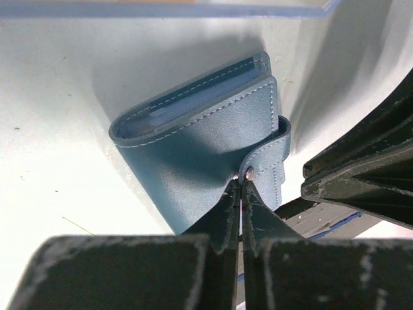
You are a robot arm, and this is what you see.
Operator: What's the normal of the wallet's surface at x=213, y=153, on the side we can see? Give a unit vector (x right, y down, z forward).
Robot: x=0.41, y=0.55, z=-0.73
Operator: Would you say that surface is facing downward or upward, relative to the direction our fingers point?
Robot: Upward.
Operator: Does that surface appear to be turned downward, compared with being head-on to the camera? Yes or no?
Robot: Yes.
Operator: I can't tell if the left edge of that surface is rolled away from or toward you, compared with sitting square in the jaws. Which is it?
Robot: Toward me.
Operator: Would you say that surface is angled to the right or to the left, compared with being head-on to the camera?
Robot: To the right.
